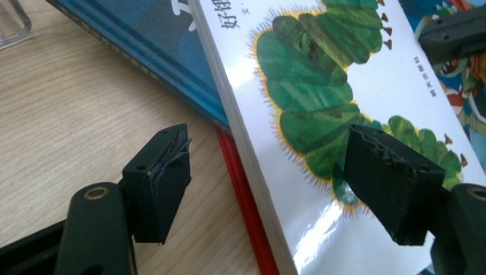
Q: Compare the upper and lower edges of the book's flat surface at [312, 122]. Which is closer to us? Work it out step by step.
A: Normal (right, down, forward): (0.32, -0.24, -0.91)
Result: The lower edge.
